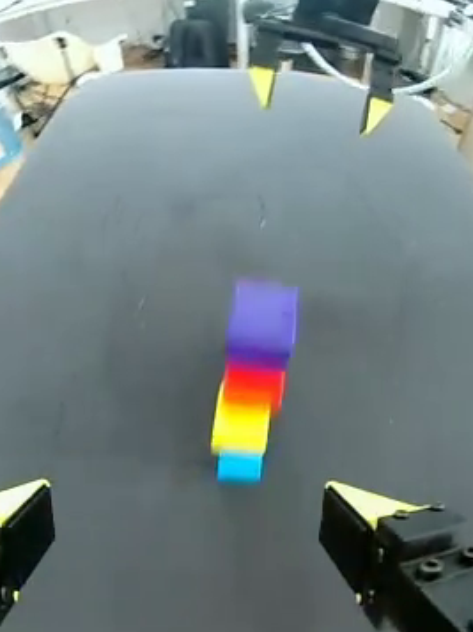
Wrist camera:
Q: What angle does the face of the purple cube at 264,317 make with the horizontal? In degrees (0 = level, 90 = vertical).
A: 9°
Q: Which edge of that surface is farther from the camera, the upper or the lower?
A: the upper edge
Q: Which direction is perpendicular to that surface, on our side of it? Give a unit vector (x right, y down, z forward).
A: [0.05, -0.63, -0.78]
